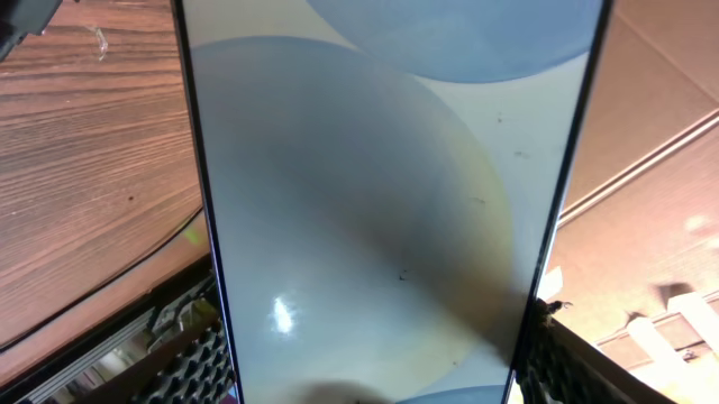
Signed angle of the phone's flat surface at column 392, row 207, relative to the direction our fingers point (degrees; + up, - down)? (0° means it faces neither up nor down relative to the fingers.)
4
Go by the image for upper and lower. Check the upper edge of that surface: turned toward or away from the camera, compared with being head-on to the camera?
toward
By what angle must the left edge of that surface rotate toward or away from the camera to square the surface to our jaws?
turn it away from the camera by 1 deg
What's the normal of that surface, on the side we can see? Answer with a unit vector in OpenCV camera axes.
x=0.01, y=0.37, z=-0.93
